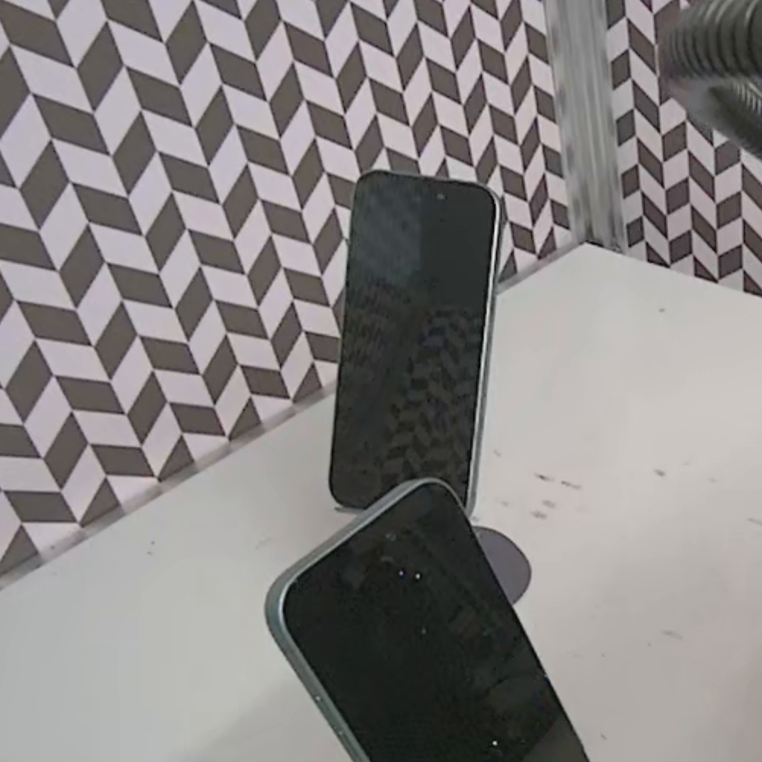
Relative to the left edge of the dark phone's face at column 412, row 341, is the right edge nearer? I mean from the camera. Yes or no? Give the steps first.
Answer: Normal (right, down, forward): [-0.40, -0.06, -0.91]
Result: Yes
